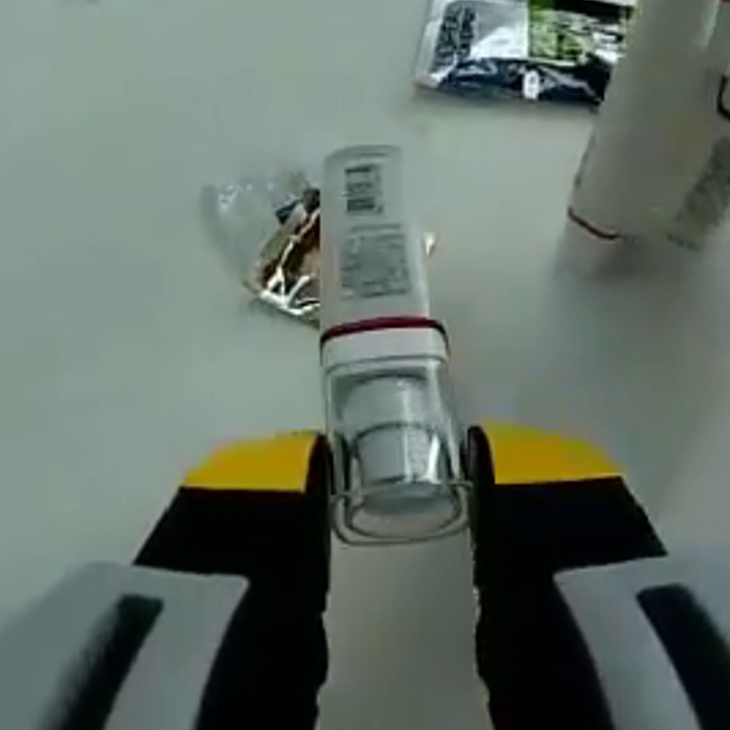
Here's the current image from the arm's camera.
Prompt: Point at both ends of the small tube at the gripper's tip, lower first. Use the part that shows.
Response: (407, 541) and (354, 147)

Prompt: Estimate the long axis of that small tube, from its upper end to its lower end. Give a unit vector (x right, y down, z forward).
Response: x=0.09, y=0.82, z=-0.57

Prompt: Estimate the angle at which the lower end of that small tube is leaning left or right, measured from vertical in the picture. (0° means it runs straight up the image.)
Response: Right by 8°

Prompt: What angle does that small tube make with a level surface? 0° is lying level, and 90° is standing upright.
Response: 12°

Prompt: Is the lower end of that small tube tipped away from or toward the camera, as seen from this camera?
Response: Toward

